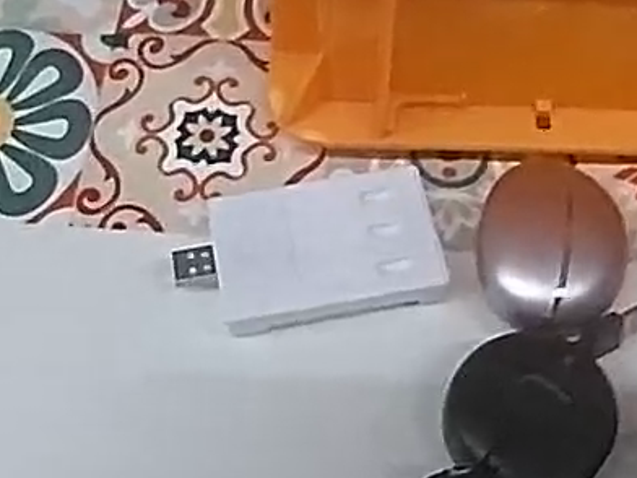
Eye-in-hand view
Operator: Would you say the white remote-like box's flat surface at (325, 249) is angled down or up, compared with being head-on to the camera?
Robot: up
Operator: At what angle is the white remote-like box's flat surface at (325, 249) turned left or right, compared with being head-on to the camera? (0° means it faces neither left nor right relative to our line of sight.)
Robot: right by 1°
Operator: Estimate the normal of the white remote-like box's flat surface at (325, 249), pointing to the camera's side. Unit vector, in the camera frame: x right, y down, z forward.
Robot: (0.02, -0.48, -0.88)
